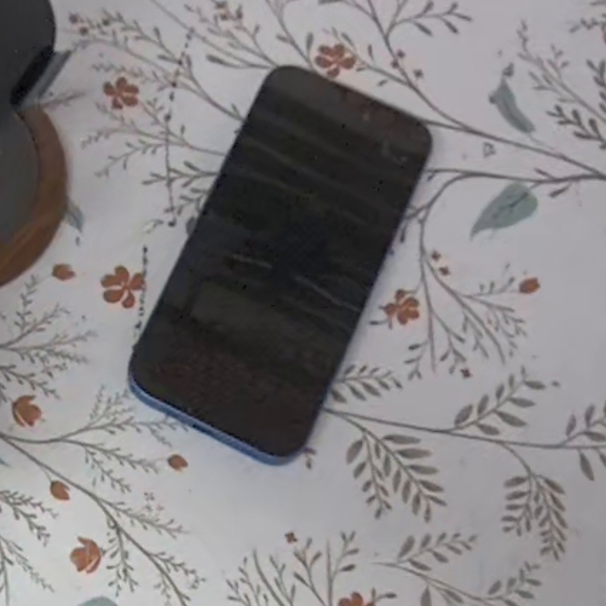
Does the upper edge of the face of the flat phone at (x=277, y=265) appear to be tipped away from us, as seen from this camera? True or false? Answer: True.
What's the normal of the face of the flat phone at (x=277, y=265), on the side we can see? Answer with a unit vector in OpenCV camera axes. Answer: (0.24, -0.43, -0.87)
